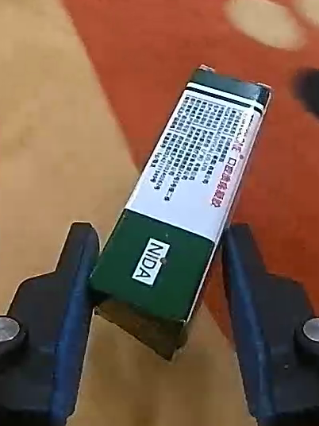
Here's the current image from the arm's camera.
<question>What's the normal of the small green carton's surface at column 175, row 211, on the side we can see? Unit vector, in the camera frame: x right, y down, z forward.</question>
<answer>x=0.06, y=-0.49, z=-0.87</answer>
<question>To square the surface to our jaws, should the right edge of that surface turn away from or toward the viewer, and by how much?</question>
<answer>Turn it 3° toward the viewer.</answer>
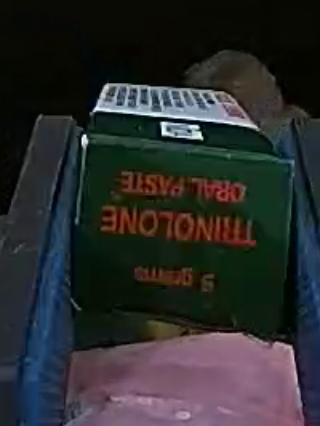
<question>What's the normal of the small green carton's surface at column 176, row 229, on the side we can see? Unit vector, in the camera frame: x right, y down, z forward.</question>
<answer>x=-0.20, y=0.18, z=-0.96</answer>
